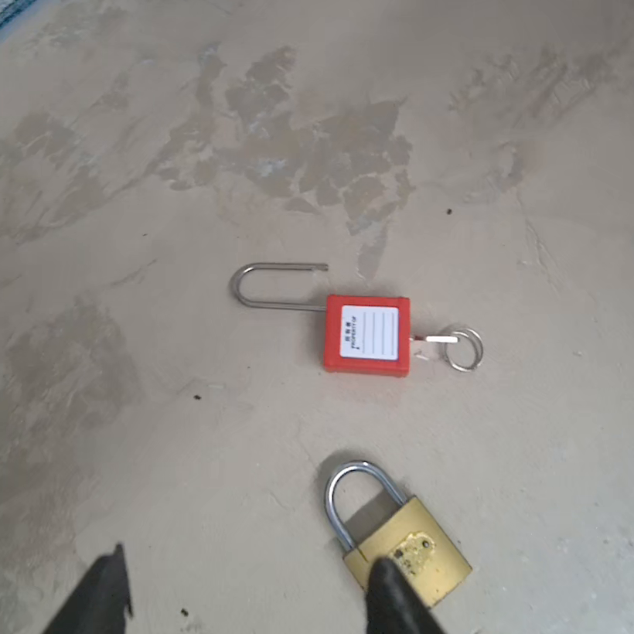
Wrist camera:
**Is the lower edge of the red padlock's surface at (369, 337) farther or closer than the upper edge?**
closer

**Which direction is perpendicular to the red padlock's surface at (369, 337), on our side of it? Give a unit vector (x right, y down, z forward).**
(-0.08, -0.26, -0.96)

